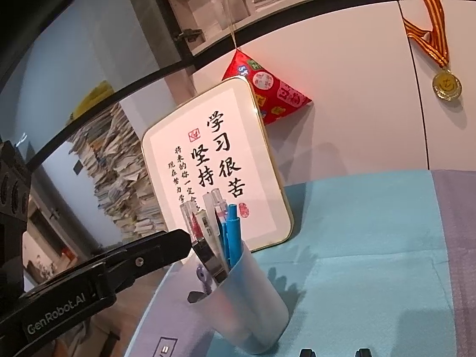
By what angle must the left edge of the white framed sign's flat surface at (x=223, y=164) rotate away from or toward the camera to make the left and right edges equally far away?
Turn it toward the camera by 27 degrees
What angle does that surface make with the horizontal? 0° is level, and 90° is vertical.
65 degrees
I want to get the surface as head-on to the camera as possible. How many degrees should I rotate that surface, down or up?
0 degrees
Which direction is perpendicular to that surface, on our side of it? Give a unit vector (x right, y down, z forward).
[-0.40, 0.05, -0.92]
